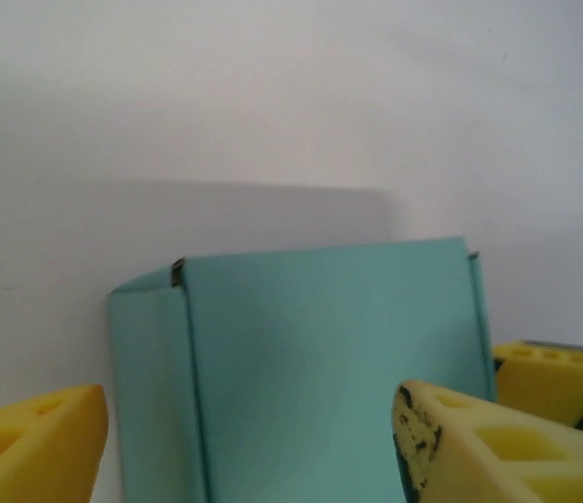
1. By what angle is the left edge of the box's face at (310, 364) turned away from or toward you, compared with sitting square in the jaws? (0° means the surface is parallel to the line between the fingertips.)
37 degrees toward
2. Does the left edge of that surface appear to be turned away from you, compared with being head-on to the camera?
No
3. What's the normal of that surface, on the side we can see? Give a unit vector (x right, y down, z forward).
x=0.67, y=-0.12, z=-0.73
